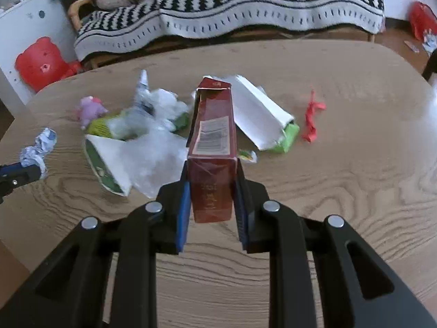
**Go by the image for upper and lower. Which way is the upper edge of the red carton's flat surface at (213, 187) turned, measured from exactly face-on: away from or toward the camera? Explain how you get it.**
Normal (right, down, forward): (0.00, 0.52, -0.86)
Result: Toward the camera.

